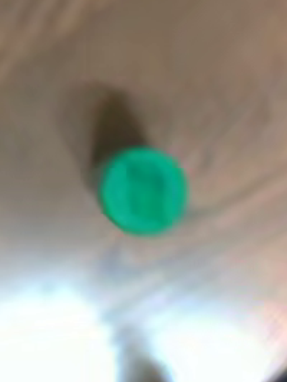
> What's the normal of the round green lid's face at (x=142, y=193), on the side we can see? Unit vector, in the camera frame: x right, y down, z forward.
x=0.18, y=0.07, z=-0.98
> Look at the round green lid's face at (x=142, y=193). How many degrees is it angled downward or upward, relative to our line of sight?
Downward by 4°
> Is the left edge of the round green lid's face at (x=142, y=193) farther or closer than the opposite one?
Closer
